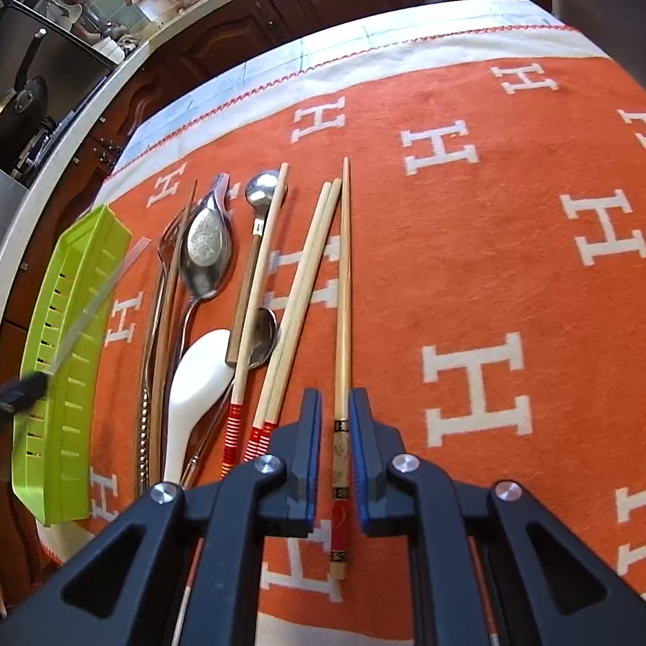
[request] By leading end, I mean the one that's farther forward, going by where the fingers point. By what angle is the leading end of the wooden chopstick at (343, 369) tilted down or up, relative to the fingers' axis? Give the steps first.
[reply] Ends: upper (346, 157); lower (337, 579)
Axis, lower to upper (right, down, forward): x=0.04, y=-0.93, z=0.36
Fingers: x=0.03, y=-0.29, z=0.96
Result: Up by 52 deg.
